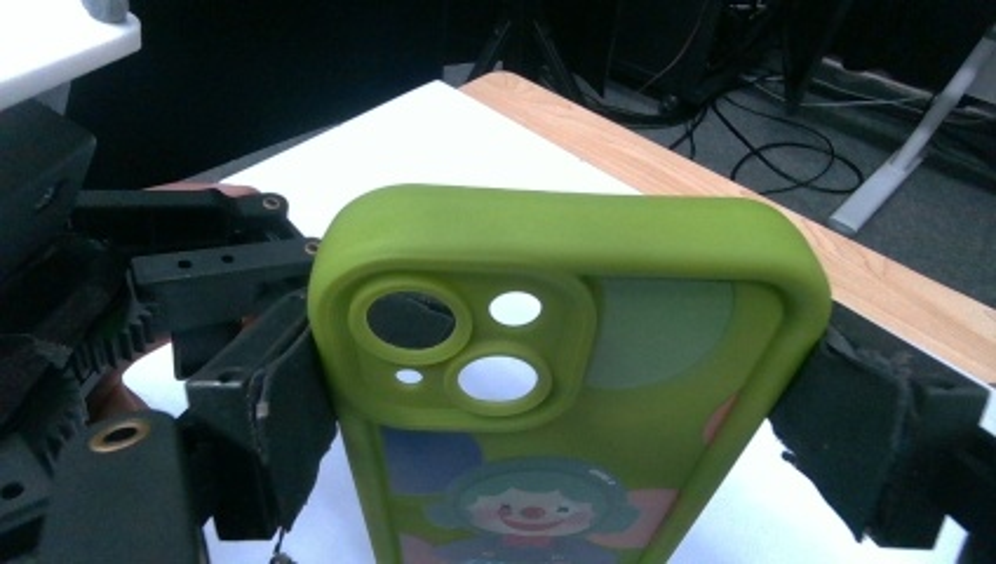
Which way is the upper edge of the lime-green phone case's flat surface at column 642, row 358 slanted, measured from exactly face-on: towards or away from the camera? Towards
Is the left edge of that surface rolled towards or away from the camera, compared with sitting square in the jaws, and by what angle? Towards by 1°
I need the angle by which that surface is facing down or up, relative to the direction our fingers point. Down by 19°
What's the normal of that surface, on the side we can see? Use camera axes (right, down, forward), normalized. x=0.01, y=0.60, z=-0.80
